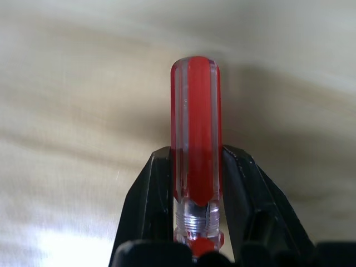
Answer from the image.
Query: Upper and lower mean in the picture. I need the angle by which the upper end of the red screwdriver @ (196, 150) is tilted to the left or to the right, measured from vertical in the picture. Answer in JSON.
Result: {"direction": "left", "degrees": 1}
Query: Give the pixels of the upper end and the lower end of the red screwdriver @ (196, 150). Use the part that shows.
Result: (194, 56) and (199, 249)
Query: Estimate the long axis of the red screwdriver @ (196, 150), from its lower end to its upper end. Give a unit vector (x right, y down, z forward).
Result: x=-0.03, y=-1.00, z=0.01
